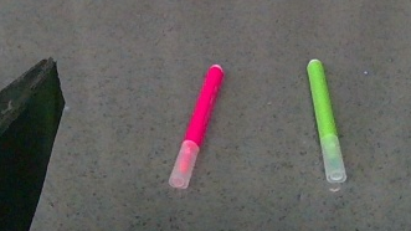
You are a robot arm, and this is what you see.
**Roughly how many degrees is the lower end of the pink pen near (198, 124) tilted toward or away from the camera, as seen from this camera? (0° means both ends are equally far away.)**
Toward the camera by 40°.

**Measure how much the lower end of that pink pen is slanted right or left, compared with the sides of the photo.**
Left by 18°.

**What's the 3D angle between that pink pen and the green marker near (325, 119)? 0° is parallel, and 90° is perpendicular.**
11°.

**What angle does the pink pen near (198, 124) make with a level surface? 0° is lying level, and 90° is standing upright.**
2°.

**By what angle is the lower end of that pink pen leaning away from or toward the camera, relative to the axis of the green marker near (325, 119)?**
Away from the camera by 4°.

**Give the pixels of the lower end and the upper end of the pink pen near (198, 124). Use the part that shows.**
(177, 188) and (218, 65)

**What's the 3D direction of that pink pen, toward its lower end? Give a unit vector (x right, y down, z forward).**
x=-0.24, y=0.72, z=-0.65

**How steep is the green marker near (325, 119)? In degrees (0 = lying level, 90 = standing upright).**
0°.

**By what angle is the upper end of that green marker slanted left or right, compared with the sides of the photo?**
Left by 11°.

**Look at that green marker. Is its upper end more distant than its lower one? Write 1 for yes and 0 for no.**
1

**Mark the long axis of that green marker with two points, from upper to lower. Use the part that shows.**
(313, 60) and (337, 182)

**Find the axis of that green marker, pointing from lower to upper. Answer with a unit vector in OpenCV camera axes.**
x=0.06, y=-0.72, z=0.70

